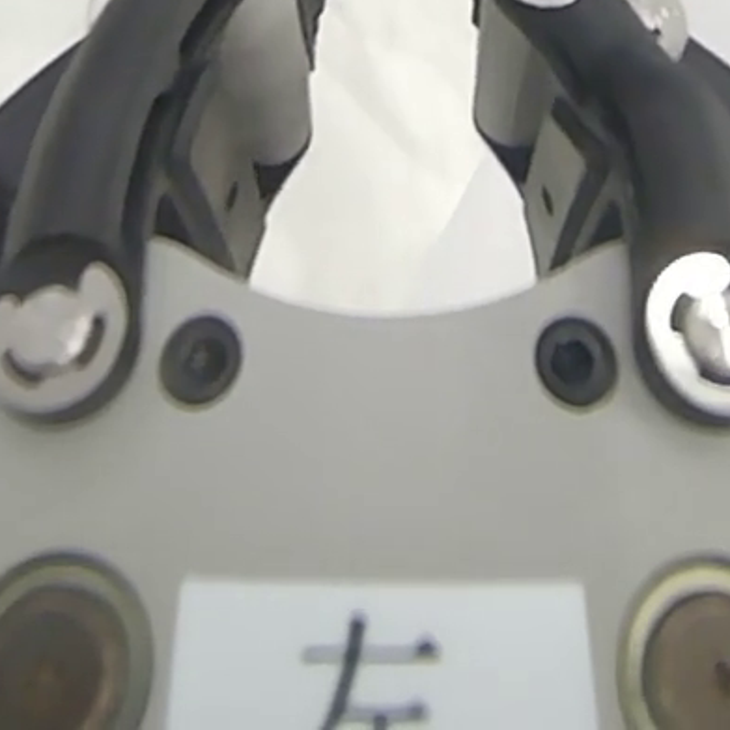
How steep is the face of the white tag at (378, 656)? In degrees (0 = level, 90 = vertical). 51 degrees
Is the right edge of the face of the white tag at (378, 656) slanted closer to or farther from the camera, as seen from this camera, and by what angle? 0 degrees
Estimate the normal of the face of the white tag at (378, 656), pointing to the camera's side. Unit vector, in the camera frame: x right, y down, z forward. [-0.01, -0.08, -1.00]
